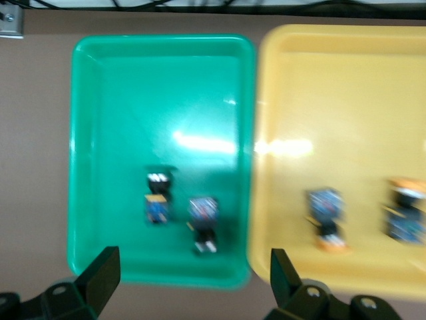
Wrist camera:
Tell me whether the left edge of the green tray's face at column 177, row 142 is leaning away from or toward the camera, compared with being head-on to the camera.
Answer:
away
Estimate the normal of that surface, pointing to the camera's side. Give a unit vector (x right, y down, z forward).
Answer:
(-0.08, 0.01, -1.00)
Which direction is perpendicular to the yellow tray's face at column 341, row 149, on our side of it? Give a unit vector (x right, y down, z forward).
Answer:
(-0.09, 0.01, -1.00)
